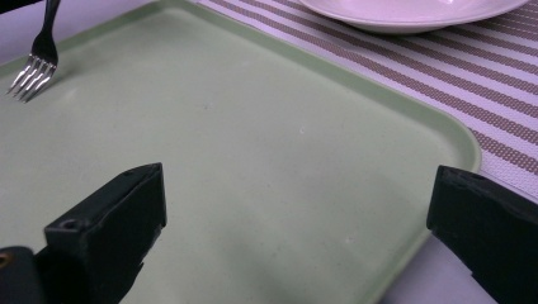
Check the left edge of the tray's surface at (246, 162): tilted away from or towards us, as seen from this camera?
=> Away from us.
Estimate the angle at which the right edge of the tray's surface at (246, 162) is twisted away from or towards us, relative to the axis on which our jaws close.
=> 8° towards us.
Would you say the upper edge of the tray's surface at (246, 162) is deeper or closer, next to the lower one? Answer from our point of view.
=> Deeper.
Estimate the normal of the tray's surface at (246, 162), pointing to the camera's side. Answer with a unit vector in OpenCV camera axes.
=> [-0.13, -0.63, -0.77]
